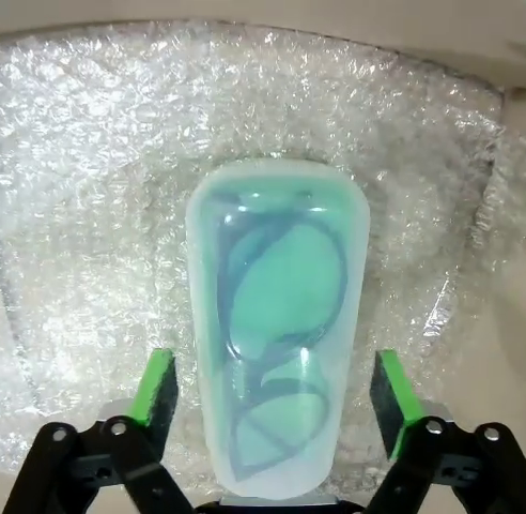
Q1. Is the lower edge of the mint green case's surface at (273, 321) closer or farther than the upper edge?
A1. Farther.

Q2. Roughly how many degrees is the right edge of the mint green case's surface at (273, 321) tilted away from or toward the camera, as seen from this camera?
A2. Away by 4 degrees.

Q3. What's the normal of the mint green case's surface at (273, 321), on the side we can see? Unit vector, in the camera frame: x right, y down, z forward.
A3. x=0.03, y=0.32, z=-0.95

